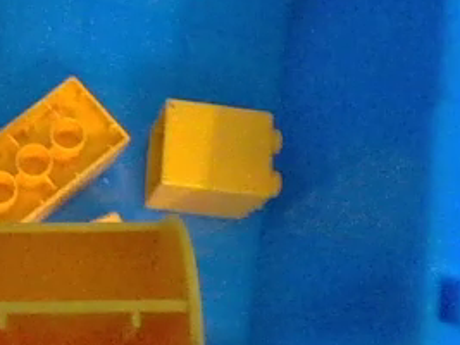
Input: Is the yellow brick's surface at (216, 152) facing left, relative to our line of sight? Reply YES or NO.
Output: NO
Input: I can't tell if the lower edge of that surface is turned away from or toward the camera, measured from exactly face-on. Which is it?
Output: toward
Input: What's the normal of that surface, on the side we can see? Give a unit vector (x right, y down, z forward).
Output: (0.30, -0.25, -0.92)
